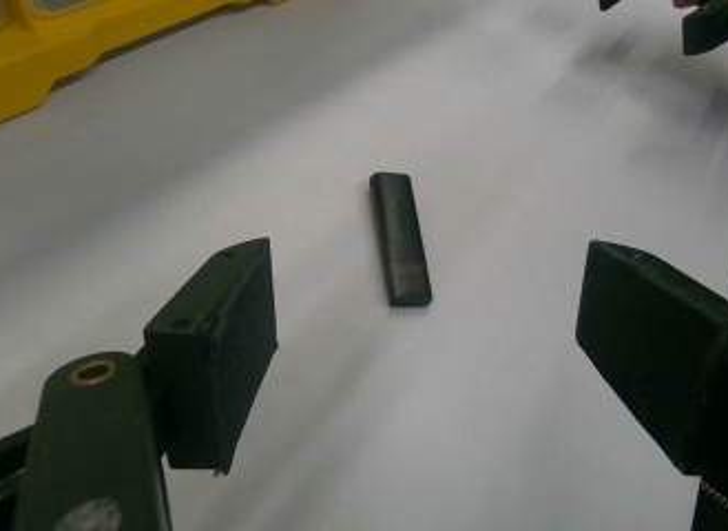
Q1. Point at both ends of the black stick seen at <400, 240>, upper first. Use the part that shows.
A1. <386, 171> and <414, 308>

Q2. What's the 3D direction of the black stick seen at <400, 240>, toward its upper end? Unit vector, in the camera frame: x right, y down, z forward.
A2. x=-0.13, y=-0.85, z=0.50

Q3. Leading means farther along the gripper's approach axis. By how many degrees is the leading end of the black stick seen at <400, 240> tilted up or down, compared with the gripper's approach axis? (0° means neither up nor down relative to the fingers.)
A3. Up by 42 degrees.

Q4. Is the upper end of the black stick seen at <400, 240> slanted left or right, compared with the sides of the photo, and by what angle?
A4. Left by 11 degrees.

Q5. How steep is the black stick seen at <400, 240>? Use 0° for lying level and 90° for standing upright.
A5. 2 degrees.

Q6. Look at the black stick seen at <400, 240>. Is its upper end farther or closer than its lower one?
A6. Farther.

